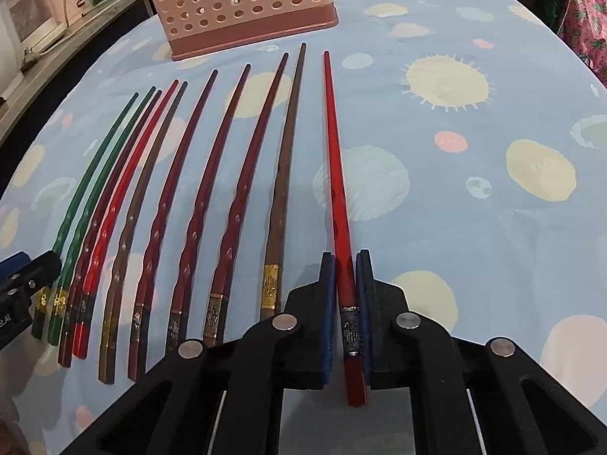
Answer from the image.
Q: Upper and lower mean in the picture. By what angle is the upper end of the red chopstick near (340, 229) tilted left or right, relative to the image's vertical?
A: 5° left.
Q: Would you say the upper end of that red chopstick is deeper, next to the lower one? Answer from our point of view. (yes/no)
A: Yes.
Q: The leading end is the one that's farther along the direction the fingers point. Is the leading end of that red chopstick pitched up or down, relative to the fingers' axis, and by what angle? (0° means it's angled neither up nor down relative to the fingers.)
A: 37° up.
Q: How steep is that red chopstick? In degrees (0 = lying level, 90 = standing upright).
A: 1°.
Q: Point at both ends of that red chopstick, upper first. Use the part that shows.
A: (326, 50) and (357, 406)
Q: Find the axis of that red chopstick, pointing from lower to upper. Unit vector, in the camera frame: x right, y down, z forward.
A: (-0.01, -0.86, 0.51)
